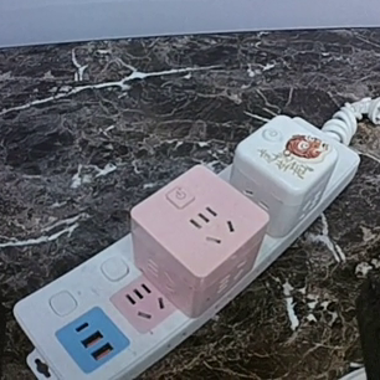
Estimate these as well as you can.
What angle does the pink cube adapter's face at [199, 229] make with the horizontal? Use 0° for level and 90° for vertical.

2 degrees

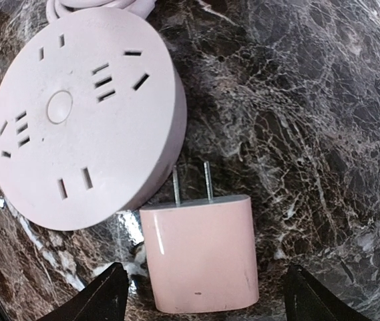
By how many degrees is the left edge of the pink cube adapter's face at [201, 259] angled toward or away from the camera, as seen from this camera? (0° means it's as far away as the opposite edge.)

away from the camera by 2 degrees

